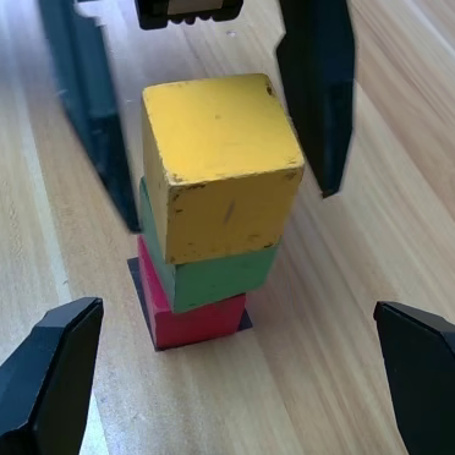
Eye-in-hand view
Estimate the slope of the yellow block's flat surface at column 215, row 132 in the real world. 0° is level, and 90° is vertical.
1°.
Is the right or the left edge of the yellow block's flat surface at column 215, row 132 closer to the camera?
Left.
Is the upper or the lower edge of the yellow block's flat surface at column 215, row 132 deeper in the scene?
Upper.
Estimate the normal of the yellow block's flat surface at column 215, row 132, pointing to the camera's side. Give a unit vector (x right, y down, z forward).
[0.14, -0.59, -0.80]
